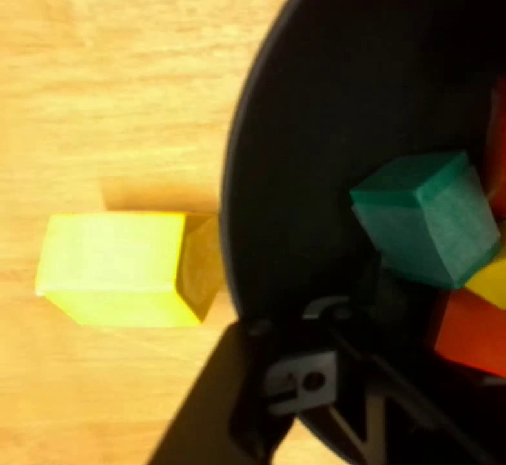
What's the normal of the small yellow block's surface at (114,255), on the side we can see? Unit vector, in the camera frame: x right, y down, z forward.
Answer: [-0.28, -0.24, -0.93]
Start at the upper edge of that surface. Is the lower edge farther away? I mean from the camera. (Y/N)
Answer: N
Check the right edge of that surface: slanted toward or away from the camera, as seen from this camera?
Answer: Toward.
